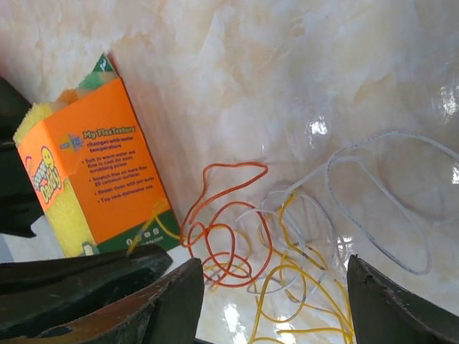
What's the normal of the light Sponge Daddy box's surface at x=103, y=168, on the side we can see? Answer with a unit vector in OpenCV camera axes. [0.62, -0.26, -0.74]
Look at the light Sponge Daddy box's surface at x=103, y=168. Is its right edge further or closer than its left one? further
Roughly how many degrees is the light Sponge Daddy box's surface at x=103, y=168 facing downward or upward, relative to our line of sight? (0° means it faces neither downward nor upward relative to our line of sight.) 17° upward
